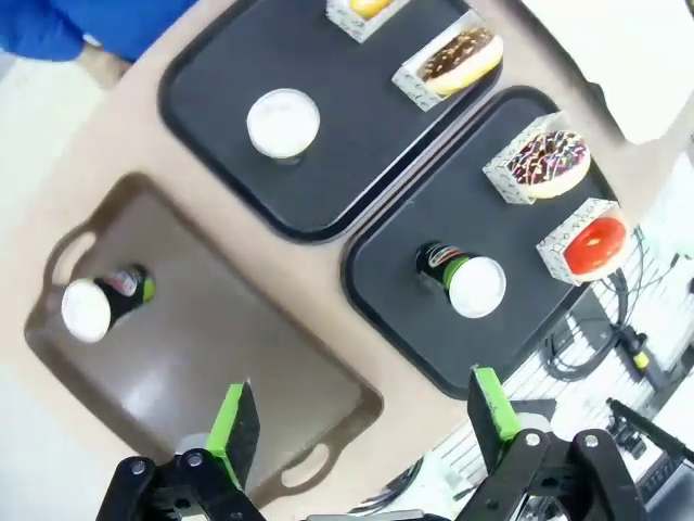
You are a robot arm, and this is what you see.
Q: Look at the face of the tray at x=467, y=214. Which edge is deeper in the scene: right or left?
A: right
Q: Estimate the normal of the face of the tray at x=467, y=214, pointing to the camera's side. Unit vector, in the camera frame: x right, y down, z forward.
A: x=0.11, y=0.17, z=-0.98
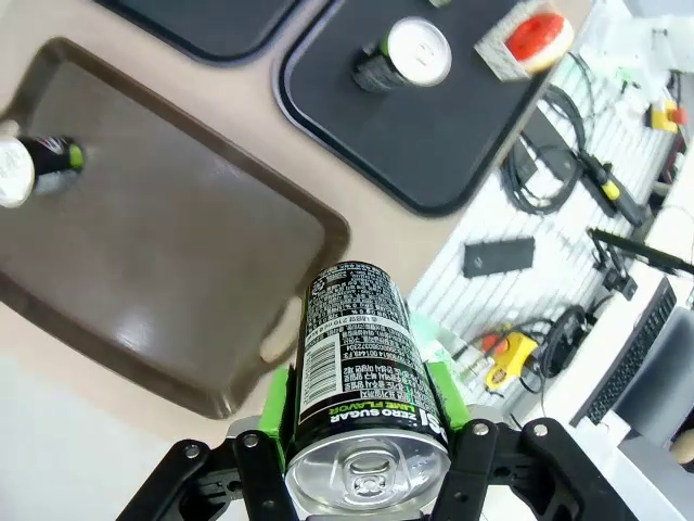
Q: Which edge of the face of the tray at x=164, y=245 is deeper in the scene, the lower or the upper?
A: lower
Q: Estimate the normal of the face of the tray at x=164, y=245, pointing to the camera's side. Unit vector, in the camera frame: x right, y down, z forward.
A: x=0.26, y=0.31, z=-0.92
